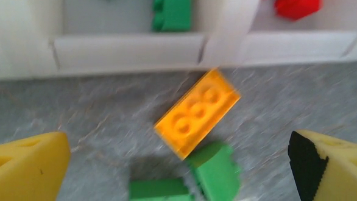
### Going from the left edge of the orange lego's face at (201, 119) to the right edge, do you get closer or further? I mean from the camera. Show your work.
Normal (right, down, forward): x=0.20, y=-0.03, z=-0.98
Result: further

